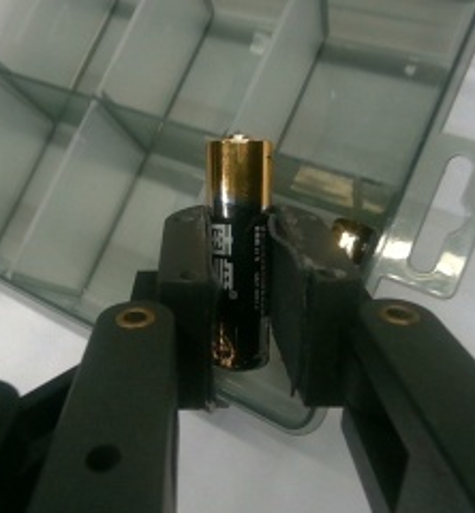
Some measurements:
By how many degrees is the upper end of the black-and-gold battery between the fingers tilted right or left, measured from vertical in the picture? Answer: 2 degrees left.
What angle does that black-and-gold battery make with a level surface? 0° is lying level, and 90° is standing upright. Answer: 31 degrees.
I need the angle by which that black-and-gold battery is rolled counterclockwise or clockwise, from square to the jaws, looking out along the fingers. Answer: 4 degrees counterclockwise.
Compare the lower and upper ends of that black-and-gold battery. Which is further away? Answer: The lower end.
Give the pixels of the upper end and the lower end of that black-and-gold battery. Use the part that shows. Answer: (236,135) and (246,368)
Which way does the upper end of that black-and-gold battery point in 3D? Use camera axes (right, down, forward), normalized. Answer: [-0.04, -0.94, -0.33]
